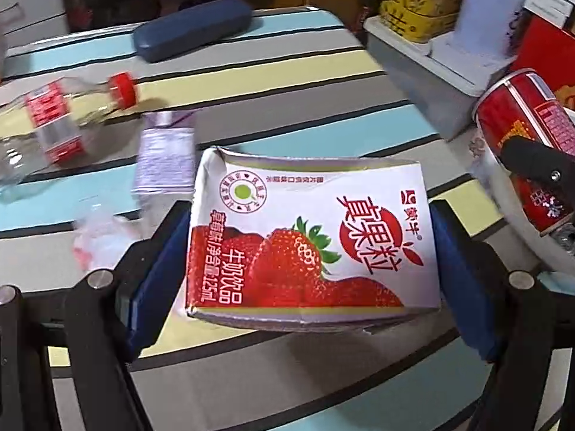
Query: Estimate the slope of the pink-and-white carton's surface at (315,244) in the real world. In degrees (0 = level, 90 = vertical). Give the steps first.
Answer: Normal (right, down, forward): (0.07, -0.39, -0.92)
Up: (0.08, -0.54, -0.84)
Result: 9°
